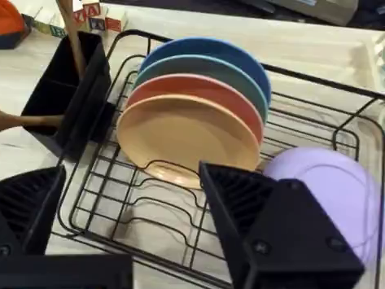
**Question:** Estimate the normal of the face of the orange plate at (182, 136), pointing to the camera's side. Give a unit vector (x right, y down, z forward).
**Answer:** x=-0.17, y=0.72, z=-0.68

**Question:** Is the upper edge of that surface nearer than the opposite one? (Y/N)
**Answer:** Y

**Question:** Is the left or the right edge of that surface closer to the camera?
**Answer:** the right edge

